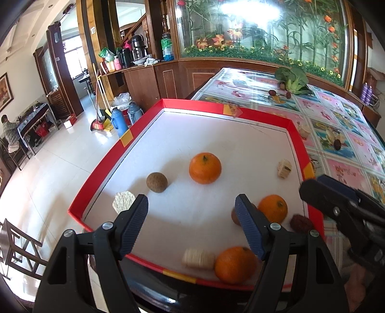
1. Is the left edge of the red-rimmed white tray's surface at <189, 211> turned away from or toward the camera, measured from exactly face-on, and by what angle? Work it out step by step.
Normal (right, down, forward): x=-0.02, y=-0.71, z=-0.71
Result: 3° away from the camera.
